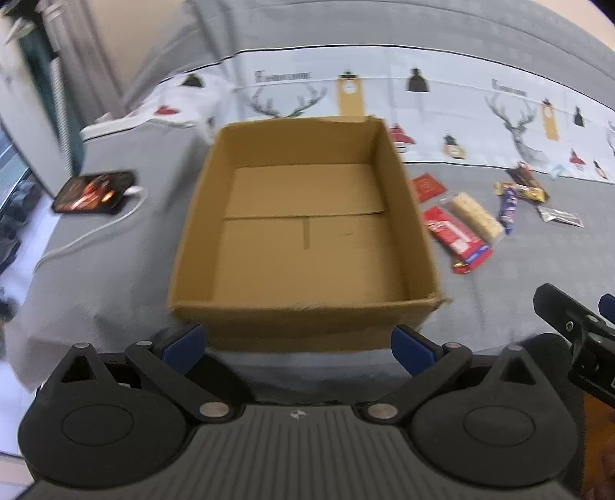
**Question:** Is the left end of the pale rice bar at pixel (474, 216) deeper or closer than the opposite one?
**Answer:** deeper

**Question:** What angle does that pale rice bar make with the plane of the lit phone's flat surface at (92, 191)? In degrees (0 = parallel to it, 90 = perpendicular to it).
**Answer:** 5°

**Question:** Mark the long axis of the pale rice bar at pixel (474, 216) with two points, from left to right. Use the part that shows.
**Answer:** (446, 193) and (500, 239)

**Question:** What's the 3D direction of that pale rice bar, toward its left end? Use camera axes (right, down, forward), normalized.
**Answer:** (-0.55, -0.64, 0.53)

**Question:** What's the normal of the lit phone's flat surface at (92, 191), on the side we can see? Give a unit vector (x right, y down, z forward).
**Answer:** (0.01, -0.57, -0.82)

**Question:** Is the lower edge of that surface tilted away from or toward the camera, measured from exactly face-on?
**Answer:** toward

